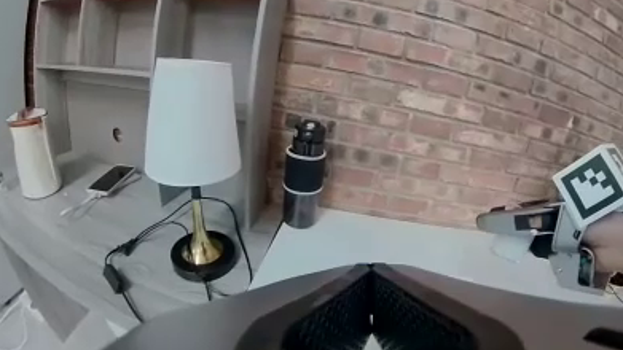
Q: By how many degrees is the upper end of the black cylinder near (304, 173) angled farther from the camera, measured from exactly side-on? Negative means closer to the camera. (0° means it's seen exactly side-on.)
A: -23
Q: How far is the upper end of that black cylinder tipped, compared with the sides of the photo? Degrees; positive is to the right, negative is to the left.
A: 7
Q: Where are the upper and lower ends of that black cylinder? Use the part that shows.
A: (312, 120) and (297, 228)
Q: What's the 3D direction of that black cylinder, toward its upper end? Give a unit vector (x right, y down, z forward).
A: [0.13, -0.92, -0.37]
